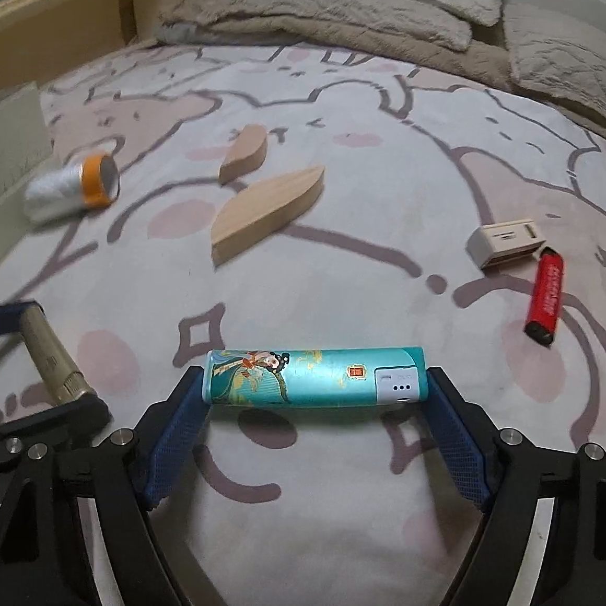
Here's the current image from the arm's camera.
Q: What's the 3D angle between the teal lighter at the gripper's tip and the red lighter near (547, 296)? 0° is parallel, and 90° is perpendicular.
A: 53°
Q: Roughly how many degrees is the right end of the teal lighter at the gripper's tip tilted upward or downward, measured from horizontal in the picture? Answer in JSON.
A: {"direction": "none", "degrees": 0}
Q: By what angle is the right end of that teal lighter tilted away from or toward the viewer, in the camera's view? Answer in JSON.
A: {"direction": "toward", "degrees": 1}
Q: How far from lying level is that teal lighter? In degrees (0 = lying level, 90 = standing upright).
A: 1°
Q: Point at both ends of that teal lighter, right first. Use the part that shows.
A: (427, 375) and (202, 375)
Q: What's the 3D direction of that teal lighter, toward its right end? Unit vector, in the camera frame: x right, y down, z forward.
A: (1.00, 0.00, -0.05)
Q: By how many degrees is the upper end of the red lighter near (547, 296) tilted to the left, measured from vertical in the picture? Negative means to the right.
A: -9
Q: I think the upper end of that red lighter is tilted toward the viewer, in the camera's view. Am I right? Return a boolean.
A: false
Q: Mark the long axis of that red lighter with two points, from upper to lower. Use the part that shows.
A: (553, 248) and (538, 344)
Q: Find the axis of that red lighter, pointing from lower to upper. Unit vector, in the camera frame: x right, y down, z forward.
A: (0.62, -0.63, 0.47)
